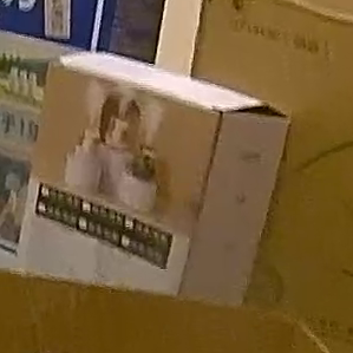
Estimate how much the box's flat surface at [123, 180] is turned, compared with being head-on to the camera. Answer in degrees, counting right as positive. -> -29
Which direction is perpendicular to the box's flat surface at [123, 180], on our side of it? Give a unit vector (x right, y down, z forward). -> (-0.44, 0.06, -0.90)
